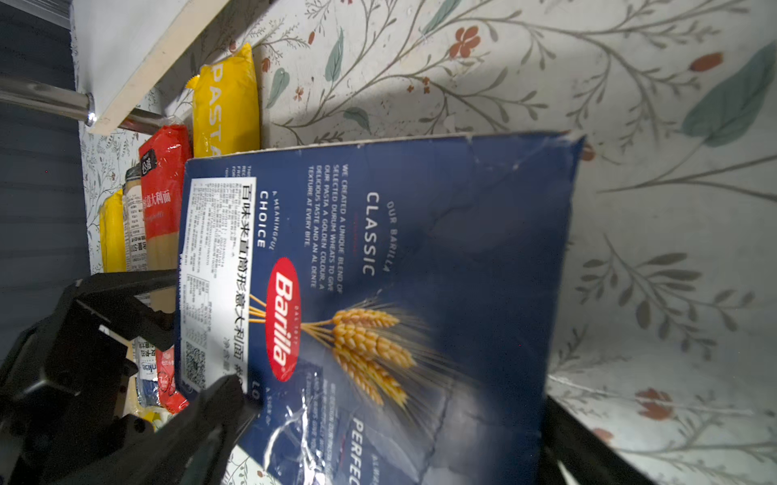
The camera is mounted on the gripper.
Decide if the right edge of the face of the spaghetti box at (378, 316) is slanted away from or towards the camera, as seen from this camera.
towards the camera

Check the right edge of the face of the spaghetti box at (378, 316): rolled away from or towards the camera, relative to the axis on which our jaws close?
towards the camera

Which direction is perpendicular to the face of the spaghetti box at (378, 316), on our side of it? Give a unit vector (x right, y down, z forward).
x=-0.48, y=0.03, z=-0.88

